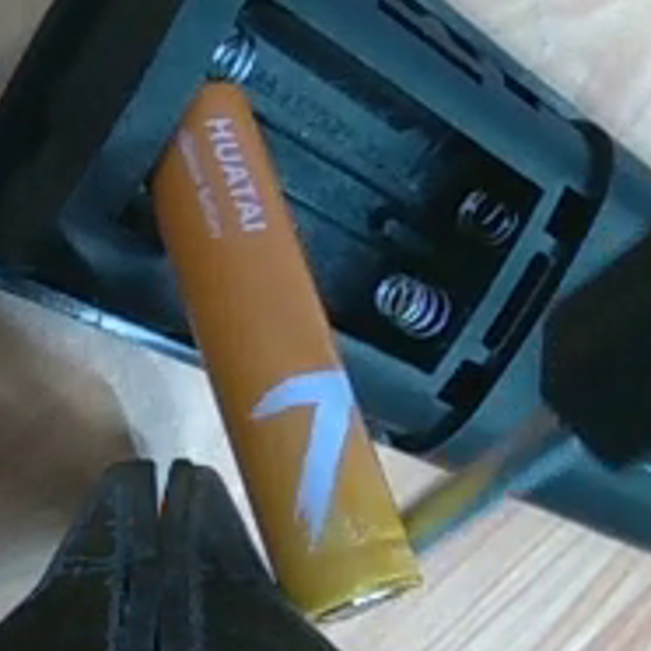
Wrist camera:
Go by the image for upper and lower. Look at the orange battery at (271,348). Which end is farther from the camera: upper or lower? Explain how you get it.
Ends: upper (184,91); lower (359,609)
Axis, lower to upper (right, down, forward): [-0.32, -0.92, 0.21]
Result: upper
